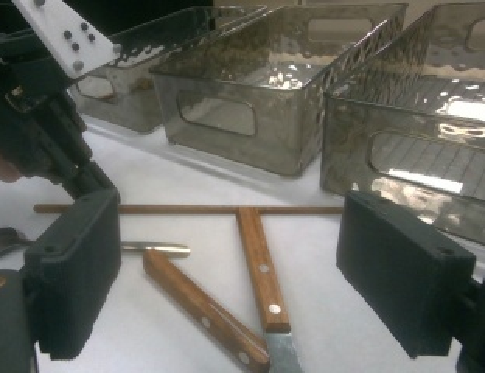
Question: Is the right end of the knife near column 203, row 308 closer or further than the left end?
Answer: closer

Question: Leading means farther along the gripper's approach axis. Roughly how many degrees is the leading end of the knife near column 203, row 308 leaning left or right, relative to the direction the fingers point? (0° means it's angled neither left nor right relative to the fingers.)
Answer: 42 degrees left

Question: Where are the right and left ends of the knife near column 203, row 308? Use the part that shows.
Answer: column 270, row 368 and column 143, row 254

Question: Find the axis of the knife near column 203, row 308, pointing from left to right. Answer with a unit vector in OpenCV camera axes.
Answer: (0.75, 0.38, -0.55)

